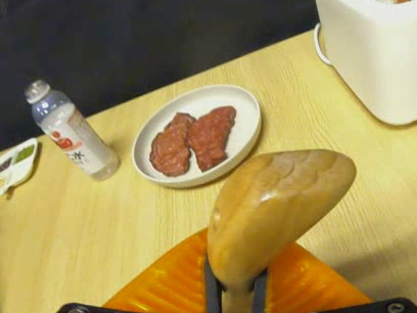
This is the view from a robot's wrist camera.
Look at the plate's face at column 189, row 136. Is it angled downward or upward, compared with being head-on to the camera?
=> Upward
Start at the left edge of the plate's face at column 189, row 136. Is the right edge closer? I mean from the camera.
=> Yes
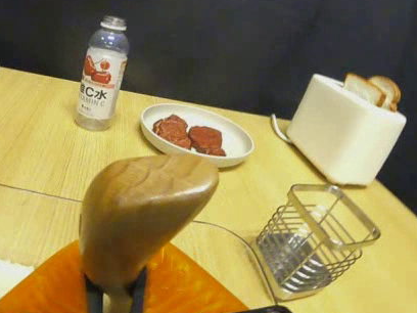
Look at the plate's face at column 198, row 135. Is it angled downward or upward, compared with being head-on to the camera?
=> Upward
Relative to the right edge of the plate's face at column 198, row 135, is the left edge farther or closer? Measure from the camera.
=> Closer
